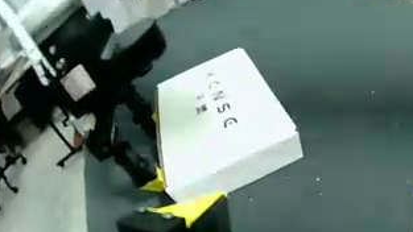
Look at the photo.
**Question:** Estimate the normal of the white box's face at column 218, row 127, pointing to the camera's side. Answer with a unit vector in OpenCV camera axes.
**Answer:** [-0.37, -0.70, -0.62]

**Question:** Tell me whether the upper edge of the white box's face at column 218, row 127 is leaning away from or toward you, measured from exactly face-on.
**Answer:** away

